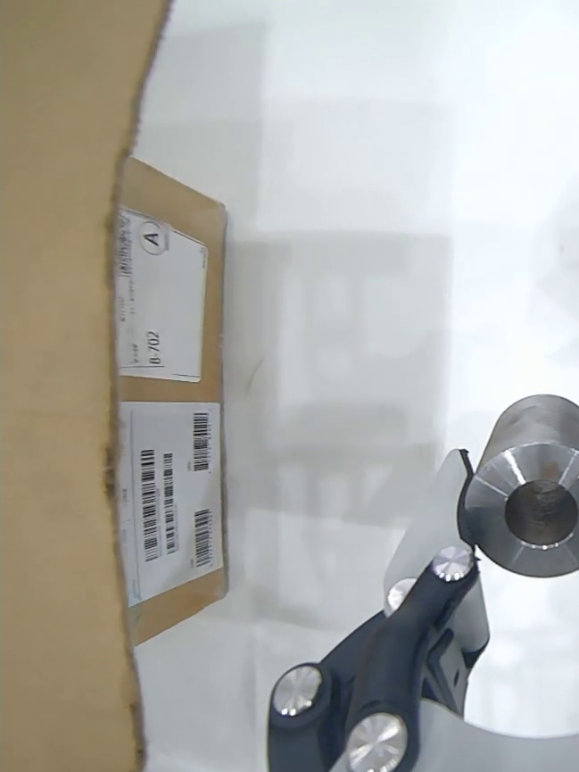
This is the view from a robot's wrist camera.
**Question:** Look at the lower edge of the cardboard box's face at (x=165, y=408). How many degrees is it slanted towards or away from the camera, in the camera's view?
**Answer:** 4 deg away from the camera

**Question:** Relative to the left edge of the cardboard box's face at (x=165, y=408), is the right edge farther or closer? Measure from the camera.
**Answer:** farther

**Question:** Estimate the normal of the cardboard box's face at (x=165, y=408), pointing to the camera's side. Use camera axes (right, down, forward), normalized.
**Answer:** (0.81, 0.04, -0.59)

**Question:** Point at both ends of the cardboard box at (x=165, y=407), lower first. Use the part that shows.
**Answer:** (x=180, y=634) and (x=169, y=167)

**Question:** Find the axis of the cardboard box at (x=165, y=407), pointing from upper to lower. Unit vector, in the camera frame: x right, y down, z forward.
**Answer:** (-0.04, 1.00, 0.03)

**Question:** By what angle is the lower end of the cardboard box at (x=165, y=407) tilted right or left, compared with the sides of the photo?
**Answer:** 1 deg right

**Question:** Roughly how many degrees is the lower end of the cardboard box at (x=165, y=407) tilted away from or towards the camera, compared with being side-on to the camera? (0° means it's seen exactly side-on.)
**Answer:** 5 deg away from the camera

